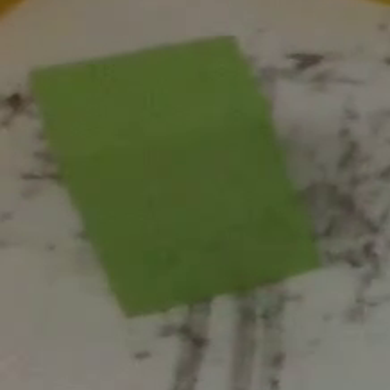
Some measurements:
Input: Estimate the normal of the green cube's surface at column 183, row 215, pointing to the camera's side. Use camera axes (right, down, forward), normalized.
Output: [0.11, 0.48, -0.87]
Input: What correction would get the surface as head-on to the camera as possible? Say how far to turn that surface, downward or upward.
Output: Turn it upward by 29°.
